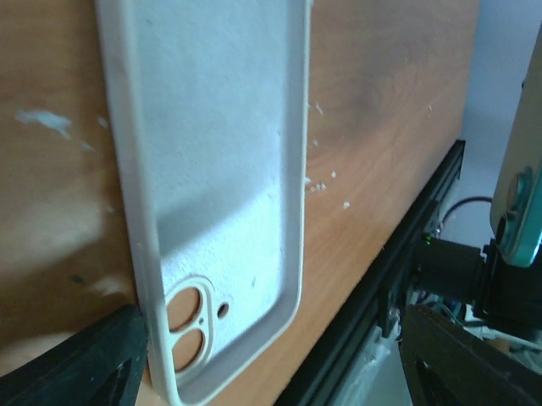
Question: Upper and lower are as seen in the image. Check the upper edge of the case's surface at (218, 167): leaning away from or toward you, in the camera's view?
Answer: Toward

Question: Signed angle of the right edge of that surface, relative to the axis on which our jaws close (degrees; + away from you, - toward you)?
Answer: 54

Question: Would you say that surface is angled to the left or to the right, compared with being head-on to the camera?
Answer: Right

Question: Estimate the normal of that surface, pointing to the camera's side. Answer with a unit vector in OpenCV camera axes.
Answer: (0.80, 0.19, -0.56)

